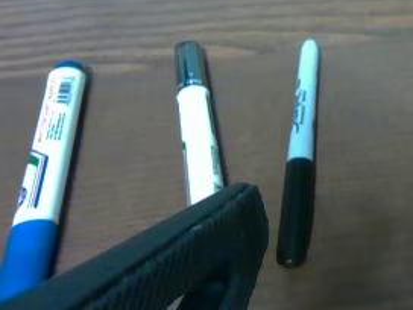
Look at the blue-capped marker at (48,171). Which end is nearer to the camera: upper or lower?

lower

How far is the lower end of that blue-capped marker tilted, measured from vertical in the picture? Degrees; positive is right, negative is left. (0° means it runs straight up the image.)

-10

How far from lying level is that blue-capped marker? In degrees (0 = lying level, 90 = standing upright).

2°

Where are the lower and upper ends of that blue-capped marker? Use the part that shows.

(25,295) and (68,61)

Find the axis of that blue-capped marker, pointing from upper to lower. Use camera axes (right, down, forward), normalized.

x=0.09, y=0.81, z=-0.58

